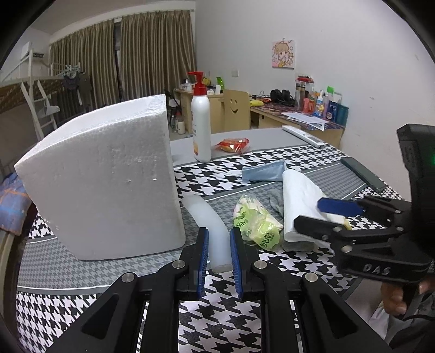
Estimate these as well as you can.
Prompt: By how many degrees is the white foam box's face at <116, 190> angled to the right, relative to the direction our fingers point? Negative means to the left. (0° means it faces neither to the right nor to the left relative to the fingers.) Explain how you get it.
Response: Normal (right, down, forward): (0.30, 0.53, -0.79)
Fingers: (0.00, -0.19, 0.98)
Result: 19

